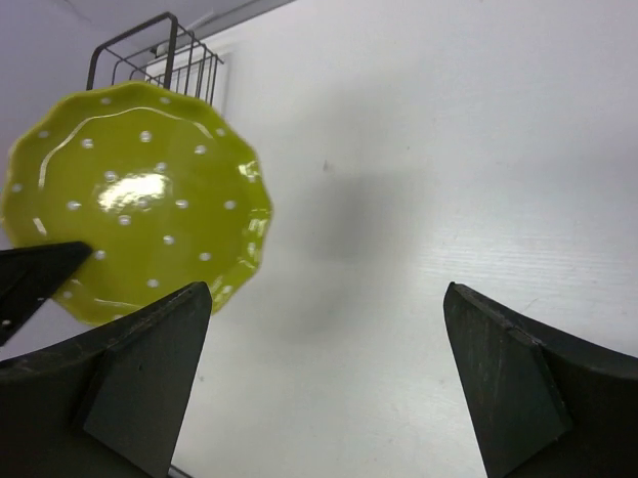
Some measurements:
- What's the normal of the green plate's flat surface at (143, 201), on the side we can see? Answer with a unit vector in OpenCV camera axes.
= [0.20, 0.19, -0.96]
